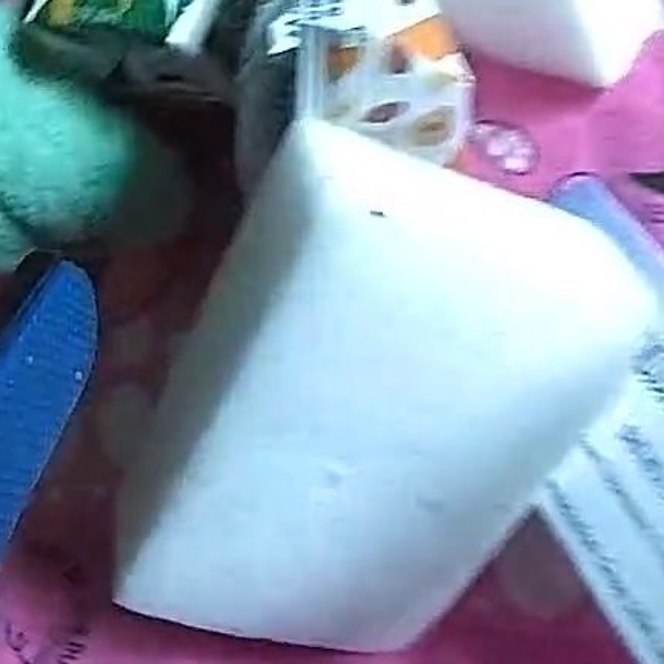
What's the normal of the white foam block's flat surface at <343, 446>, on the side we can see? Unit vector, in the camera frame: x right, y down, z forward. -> x=0.12, y=0.59, z=-0.80
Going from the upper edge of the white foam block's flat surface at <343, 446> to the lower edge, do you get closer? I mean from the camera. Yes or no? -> No
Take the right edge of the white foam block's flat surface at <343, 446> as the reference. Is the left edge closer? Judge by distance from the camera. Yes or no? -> Yes
